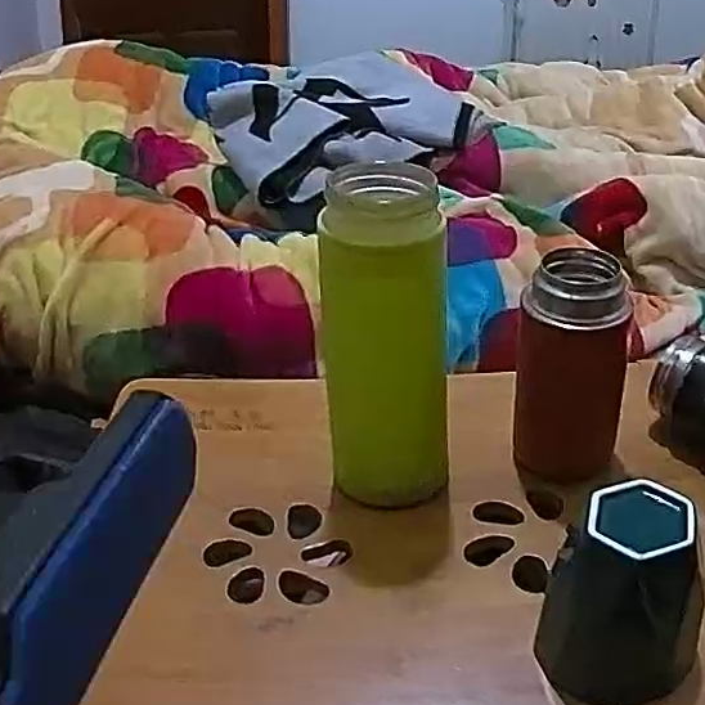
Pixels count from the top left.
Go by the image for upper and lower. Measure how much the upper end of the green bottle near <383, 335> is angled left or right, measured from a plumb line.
0°
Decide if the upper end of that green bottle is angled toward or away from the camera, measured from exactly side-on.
Toward
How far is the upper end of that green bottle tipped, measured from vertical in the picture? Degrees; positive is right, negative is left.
-2
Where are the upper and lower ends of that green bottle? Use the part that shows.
<379, 164> and <392, 506>
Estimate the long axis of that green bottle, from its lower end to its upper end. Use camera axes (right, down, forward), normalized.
(-0.04, -0.84, -0.54)
